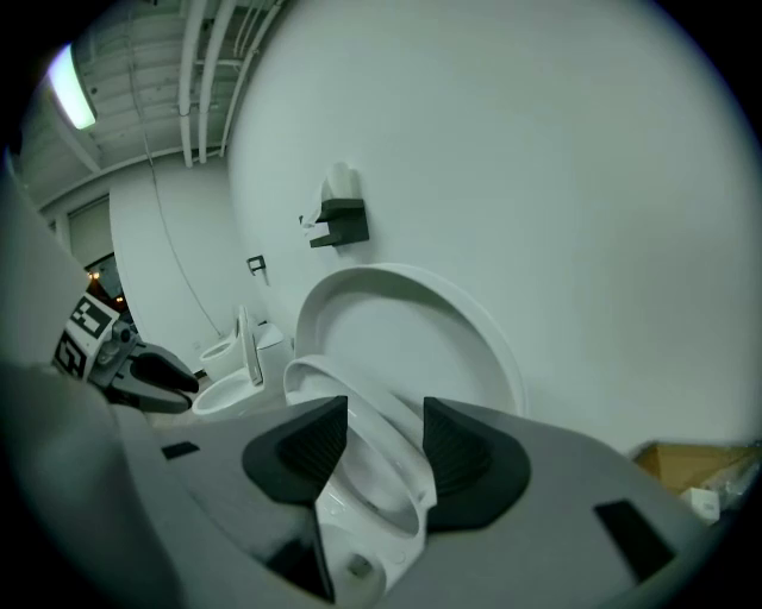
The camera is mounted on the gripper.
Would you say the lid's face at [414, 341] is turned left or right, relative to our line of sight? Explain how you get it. Normal (right, down, forward): x=-0.63, y=0.20, z=-0.75
Result: left
